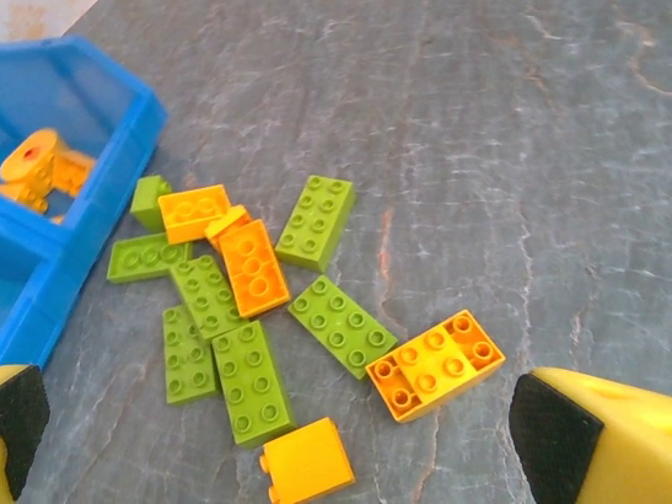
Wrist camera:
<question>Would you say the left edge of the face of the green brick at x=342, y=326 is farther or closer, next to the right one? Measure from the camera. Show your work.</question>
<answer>Normal (right, down, forward): x=-0.20, y=-0.48, z=-0.85
Result: farther</answer>
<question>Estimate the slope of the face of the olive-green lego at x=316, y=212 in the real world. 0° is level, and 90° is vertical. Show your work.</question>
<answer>Normal (right, down, forward): x=-0.22, y=-0.49, z=-0.84
Up: x=-0.18, y=-0.49, z=-0.85
Result: 2 deg</answer>
